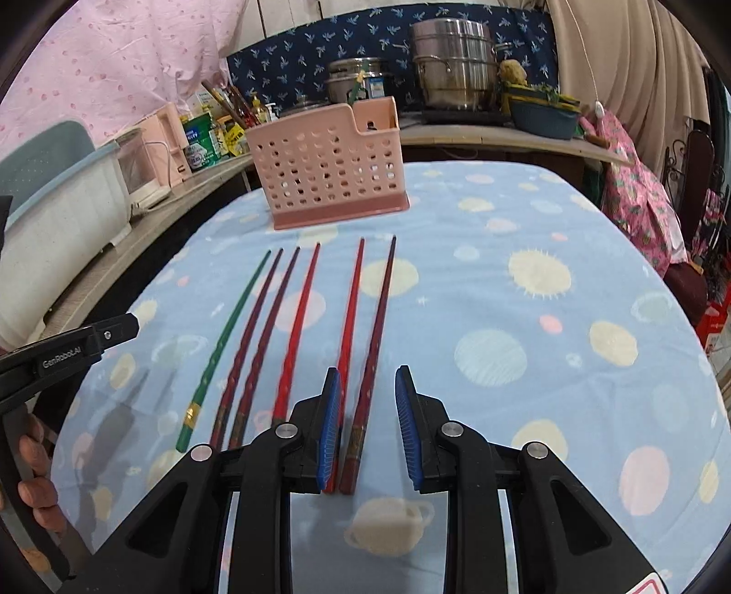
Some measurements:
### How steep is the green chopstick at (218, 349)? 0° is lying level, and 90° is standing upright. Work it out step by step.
Ends: upper (270, 250); lower (179, 452)
Axis, lower to upper (right, down, forward): [0.07, -0.67, 0.74]
Up: [-0.17, -0.74, -0.65]
Result: 0 degrees.

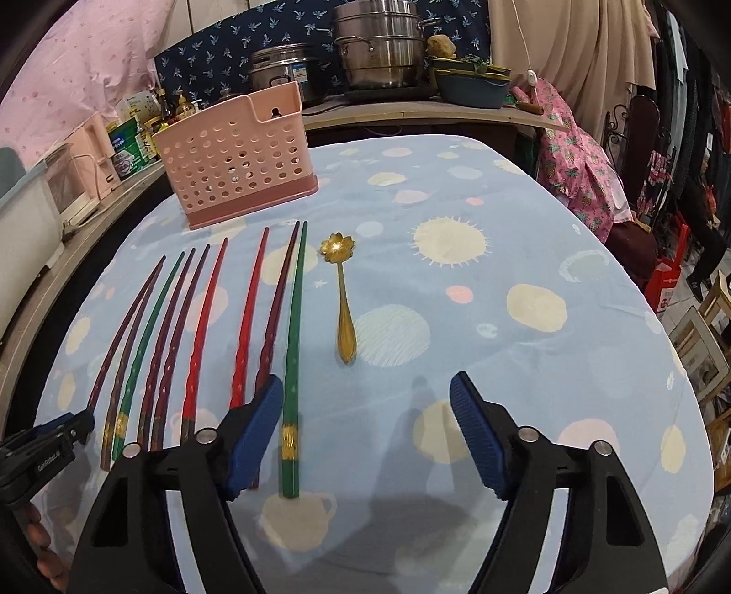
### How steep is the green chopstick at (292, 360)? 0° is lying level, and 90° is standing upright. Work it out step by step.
Ends: upper (305, 221); lower (291, 498)
Axis, lower to upper (right, down, forward): [-0.10, -0.71, 0.70]
Up: [-0.12, -0.68, -0.72]
Result: 1 degree.

